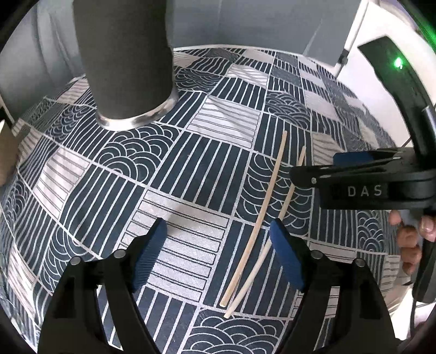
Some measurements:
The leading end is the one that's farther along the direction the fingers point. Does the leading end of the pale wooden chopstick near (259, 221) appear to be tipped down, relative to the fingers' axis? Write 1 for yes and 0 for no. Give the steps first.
Ends: upper (286, 130); lower (221, 306)
Axis, lower to upper (right, down, forward): [0.42, -0.77, 0.48]
Fingers: [-0.01, -0.26, 0.97]
Result: 0

